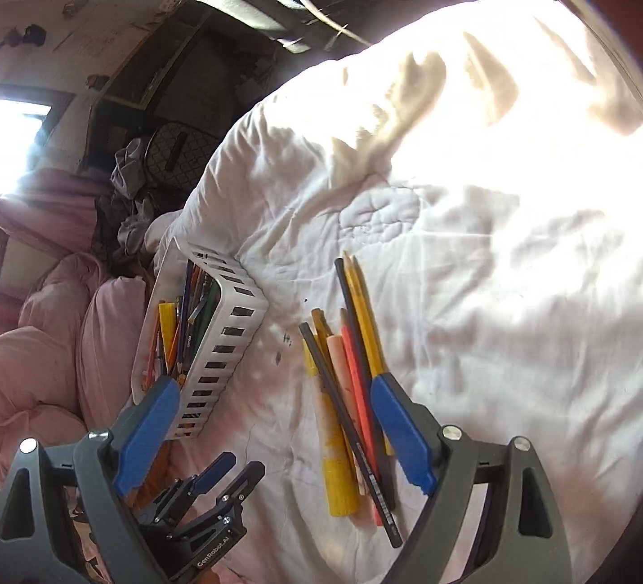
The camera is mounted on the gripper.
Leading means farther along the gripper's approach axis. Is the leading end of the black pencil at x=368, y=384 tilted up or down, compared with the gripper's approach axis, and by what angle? Up by 56 deg
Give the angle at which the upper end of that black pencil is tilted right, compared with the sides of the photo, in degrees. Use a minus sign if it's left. -12
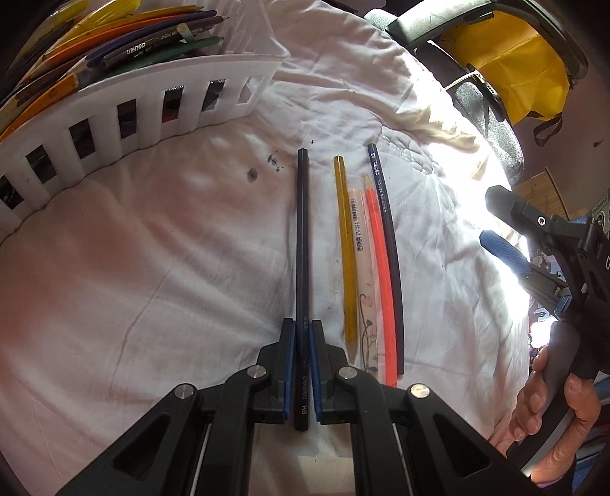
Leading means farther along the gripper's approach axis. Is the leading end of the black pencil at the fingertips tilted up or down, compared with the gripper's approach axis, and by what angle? Up by 56 deg
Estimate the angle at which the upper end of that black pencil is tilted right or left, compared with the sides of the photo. 0 deg
